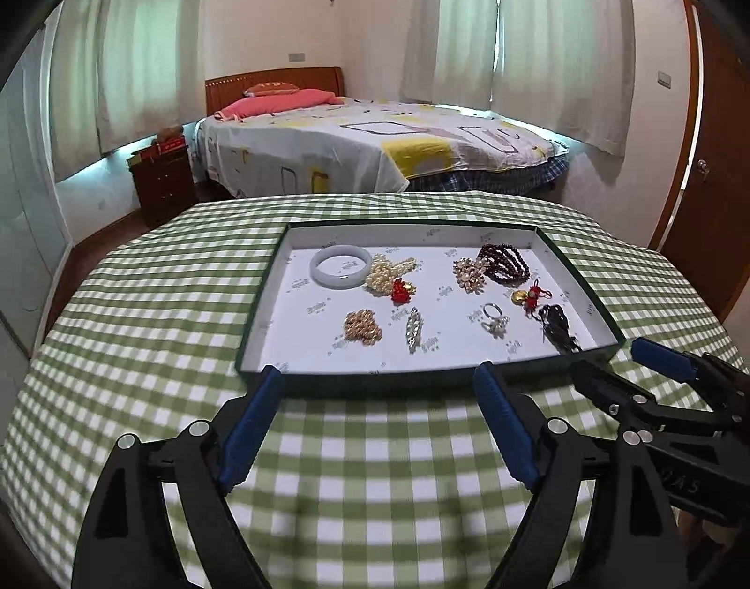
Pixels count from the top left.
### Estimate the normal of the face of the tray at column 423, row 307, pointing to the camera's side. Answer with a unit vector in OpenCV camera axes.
[0.01, -0.75, -0.66]

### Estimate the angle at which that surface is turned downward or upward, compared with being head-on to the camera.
46 degrees upward

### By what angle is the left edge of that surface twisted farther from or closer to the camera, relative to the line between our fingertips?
1 degree closer to the camera

